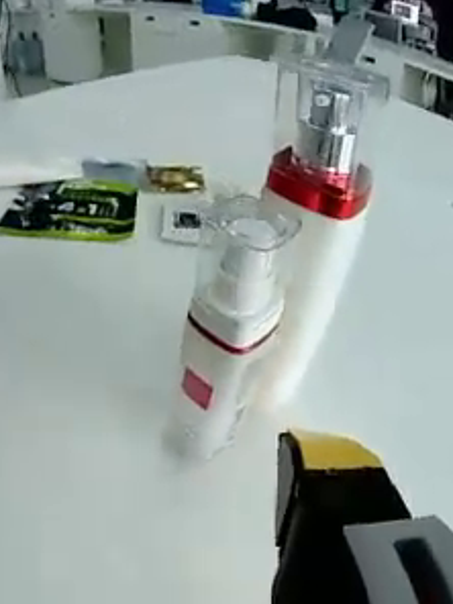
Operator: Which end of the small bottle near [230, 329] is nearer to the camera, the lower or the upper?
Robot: the upper end
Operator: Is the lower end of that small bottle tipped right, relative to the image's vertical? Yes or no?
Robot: no
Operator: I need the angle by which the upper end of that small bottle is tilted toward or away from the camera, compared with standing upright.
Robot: 6° away from the camera
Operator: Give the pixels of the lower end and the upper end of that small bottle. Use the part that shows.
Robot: [196, 458] and [250, 196]
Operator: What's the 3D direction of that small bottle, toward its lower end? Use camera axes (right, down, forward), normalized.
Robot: (-0.14, 0.82, 0.56)
